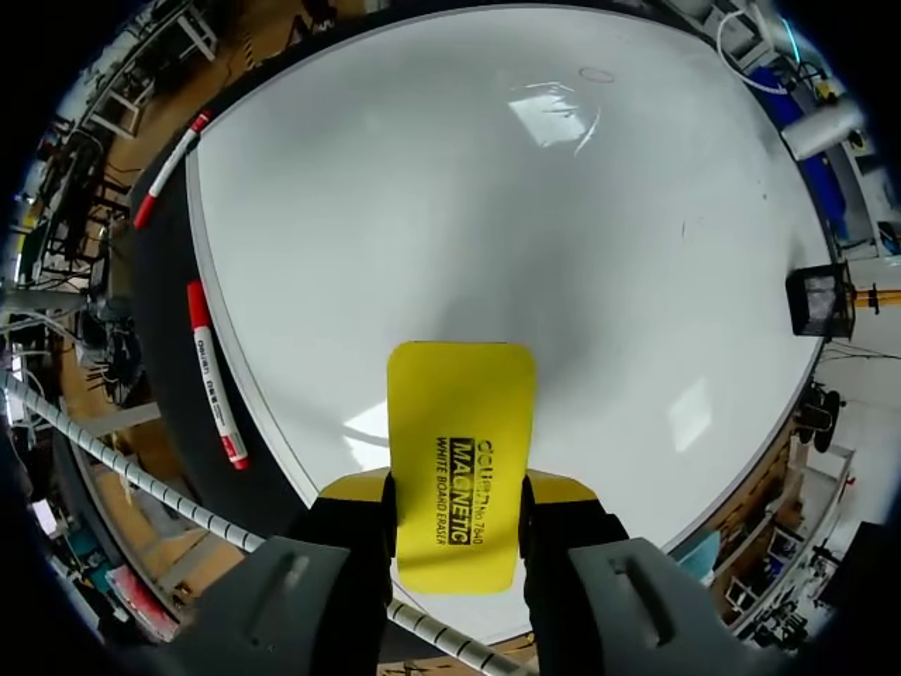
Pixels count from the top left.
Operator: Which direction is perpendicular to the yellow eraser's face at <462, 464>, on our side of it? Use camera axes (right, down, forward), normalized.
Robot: x=-0.02, y=-0.05, z=-1.00
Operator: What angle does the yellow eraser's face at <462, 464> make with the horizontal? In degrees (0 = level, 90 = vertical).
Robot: 4 degrees
